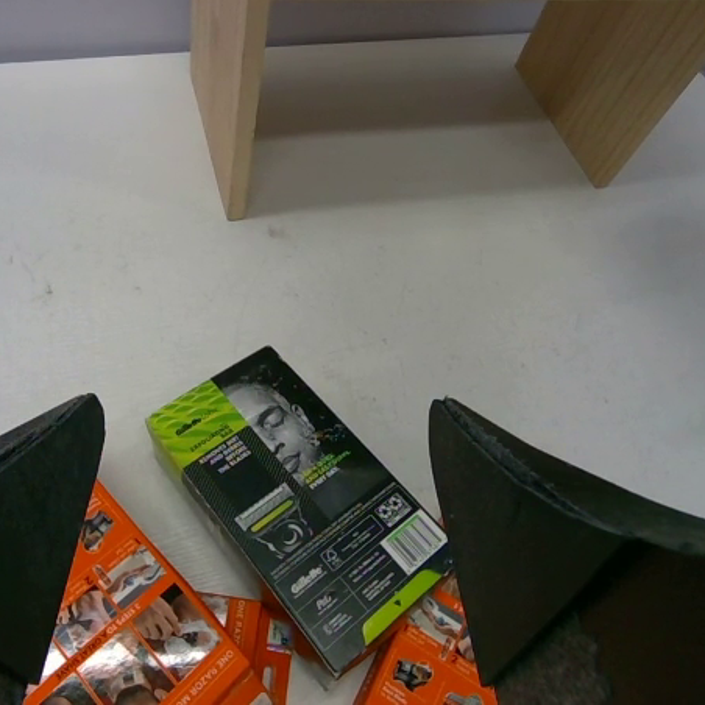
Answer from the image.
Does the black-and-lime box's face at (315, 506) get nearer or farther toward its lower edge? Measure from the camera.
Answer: Nearer
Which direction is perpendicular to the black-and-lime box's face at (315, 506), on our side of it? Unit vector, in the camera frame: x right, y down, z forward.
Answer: [0.12, -0.59, -0.80]
